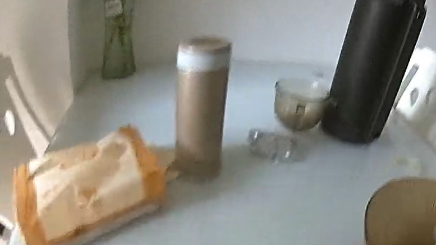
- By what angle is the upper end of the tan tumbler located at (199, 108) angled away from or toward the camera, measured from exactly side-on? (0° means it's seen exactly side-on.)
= 27 degrees toward
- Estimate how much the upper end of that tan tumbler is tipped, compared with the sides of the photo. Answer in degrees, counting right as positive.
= 2
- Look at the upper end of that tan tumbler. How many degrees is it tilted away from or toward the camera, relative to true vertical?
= 0 degrees
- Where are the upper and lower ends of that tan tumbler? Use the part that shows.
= (204, 37) and (199, 179)
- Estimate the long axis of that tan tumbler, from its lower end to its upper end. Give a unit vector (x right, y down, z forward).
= [0.03, -0.88, -0.47]
